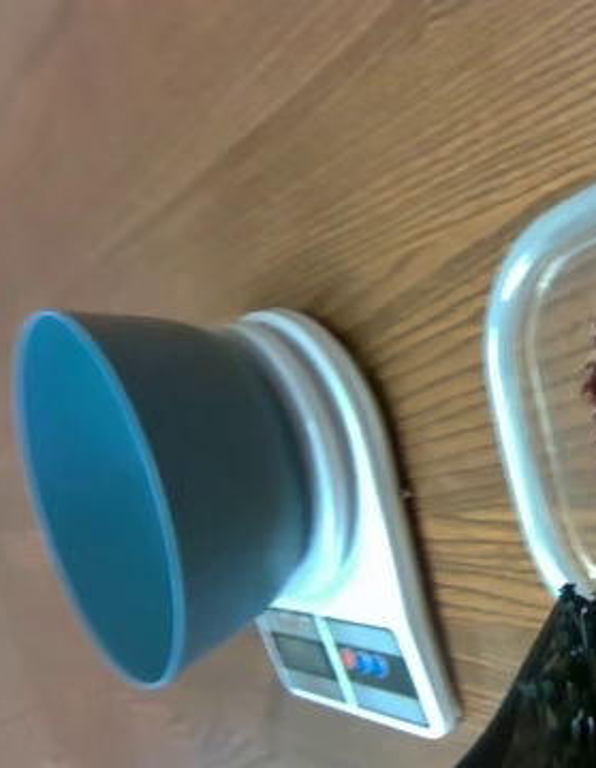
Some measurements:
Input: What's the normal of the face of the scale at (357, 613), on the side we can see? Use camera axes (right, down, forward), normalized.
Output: x=-0.84, y=0.27, z=-0.47
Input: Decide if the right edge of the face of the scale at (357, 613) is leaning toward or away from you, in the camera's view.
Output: toward
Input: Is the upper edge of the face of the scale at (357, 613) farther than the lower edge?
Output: no
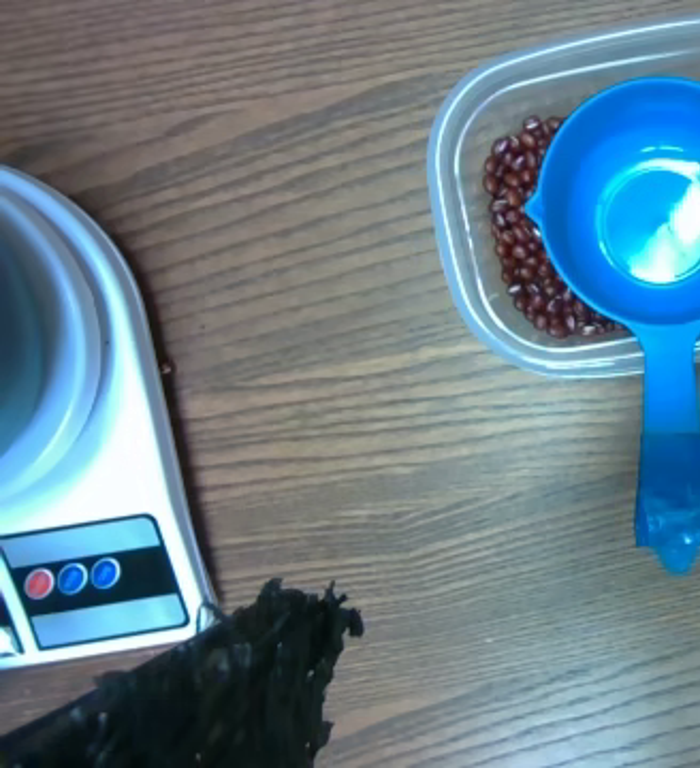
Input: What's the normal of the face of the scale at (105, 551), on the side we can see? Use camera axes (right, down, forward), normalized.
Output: x=-0.37, y=0.20, z=-0.91
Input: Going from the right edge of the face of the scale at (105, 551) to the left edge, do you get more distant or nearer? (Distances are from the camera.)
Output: more distant
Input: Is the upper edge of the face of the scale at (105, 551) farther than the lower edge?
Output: no
